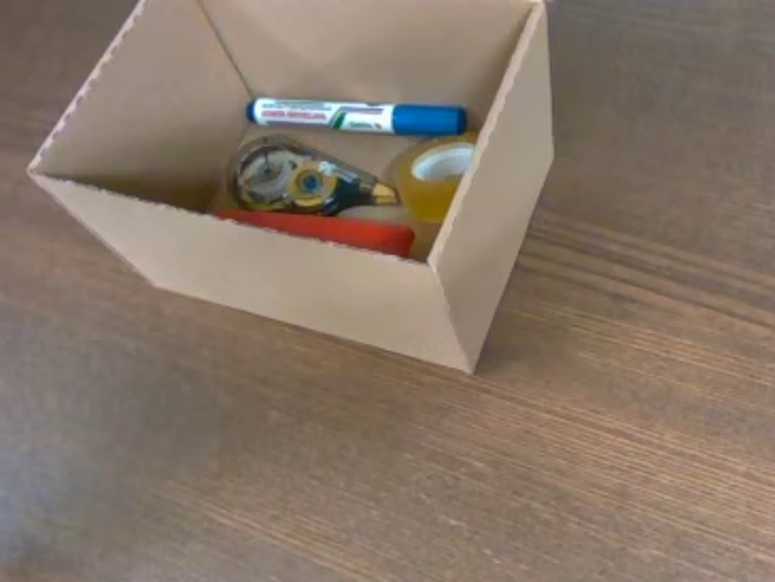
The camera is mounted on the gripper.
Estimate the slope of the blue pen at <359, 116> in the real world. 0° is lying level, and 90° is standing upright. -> 6 degrees.
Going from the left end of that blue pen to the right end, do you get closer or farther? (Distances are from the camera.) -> Closer.
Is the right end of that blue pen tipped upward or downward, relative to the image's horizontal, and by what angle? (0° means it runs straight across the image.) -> Downward by 3 degrees.
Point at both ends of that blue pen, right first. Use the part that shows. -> <466, 123> and <247, 110>
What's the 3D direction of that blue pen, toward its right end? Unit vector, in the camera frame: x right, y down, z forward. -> (0.88, 0.13, -0.46)
